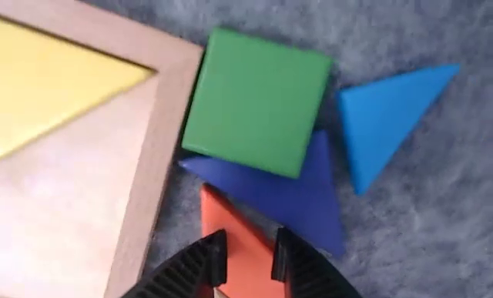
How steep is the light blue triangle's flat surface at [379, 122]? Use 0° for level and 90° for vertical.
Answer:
3 deg
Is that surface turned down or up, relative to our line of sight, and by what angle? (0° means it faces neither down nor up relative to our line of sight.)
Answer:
10 deg down
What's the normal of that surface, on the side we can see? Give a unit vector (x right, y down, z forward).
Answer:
[0.03, 0.22, -0.98]
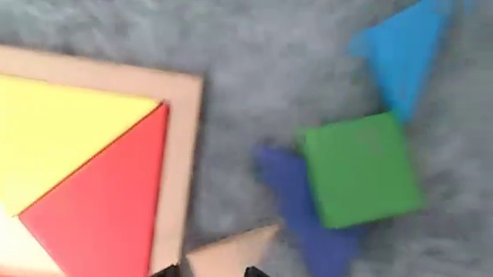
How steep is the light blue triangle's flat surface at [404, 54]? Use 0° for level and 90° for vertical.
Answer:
3 deg
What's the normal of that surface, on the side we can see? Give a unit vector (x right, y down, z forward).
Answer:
[0.08, -0.04, -1.00]
